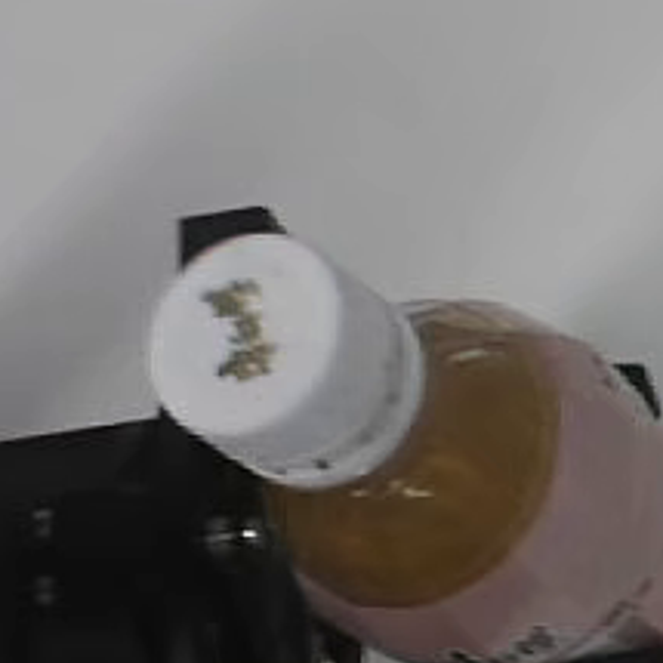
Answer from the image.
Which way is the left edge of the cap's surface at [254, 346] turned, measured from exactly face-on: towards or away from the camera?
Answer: Away from the camera
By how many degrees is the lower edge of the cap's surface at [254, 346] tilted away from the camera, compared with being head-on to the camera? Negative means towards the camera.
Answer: -18
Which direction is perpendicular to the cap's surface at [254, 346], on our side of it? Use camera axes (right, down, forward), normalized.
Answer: x=-0.45, y=-0.28, z=-0.85
